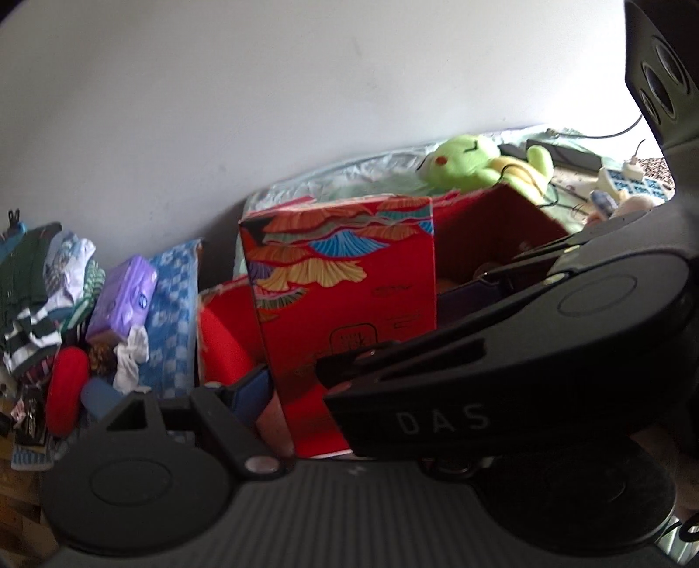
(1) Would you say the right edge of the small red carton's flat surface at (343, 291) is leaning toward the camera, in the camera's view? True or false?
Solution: false
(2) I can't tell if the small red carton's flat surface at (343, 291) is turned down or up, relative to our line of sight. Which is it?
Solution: down
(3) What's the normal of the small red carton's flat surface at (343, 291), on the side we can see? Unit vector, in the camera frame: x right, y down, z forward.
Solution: [0.18, 0.24, -0.95]
